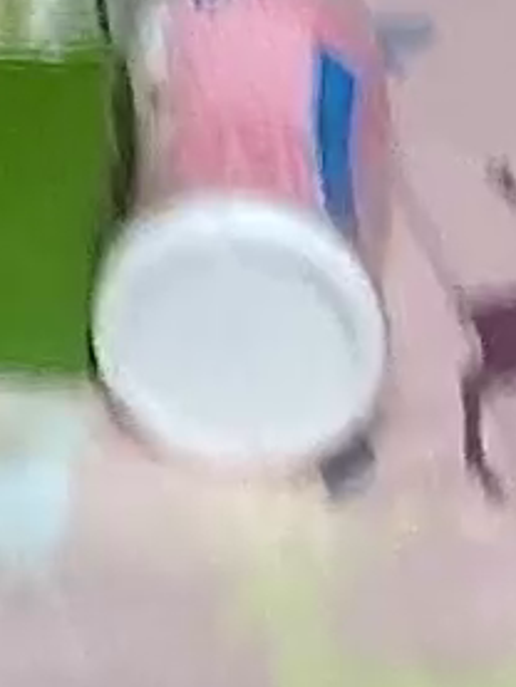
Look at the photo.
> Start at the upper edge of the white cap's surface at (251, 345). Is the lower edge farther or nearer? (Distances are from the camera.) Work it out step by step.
Normal (right, down, forward): (-0.06, 0.57, -0.82)
Result: farther
